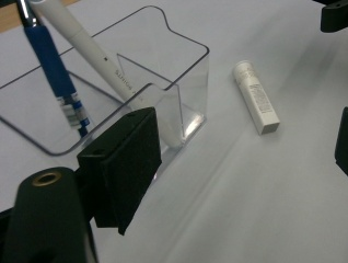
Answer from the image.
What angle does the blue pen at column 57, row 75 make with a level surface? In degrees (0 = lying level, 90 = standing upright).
59°
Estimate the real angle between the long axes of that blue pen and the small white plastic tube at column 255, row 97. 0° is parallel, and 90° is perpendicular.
56°
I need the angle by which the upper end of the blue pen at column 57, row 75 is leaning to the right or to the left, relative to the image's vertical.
Left by 26°
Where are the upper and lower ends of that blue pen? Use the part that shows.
column 19, row 0 and column 86, row 135
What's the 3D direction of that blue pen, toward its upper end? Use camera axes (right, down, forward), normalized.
x=-0.25, y=-0.88, z=-0.41
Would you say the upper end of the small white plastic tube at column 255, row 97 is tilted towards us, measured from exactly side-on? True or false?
False
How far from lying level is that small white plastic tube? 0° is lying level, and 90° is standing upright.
3°
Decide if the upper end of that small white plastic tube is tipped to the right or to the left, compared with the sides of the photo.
Left
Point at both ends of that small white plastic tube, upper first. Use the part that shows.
column 240, row 61 and column 270, row 132
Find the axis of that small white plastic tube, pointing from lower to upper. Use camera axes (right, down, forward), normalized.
x=-0.16, y=-0.84, z=0.52
